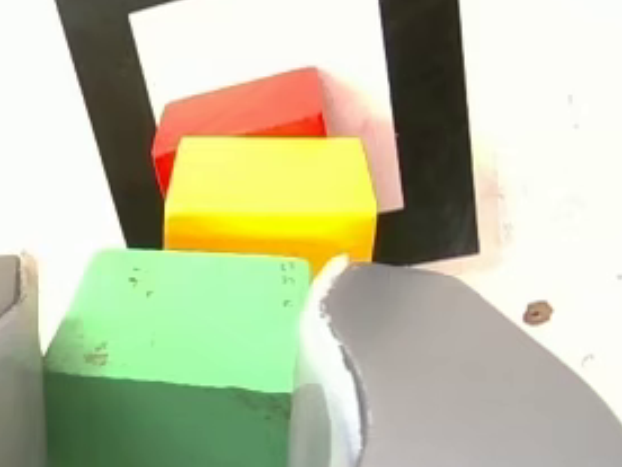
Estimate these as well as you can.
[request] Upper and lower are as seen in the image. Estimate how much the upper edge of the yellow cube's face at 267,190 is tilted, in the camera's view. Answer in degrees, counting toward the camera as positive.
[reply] -66
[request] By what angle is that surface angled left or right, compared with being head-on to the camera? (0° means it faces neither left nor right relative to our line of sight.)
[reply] Right by 2 degrees.
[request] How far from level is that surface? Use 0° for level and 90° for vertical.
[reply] 88 degrees.
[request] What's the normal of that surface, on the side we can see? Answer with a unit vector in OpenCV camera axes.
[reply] (0.05, -0.89, -0.45)
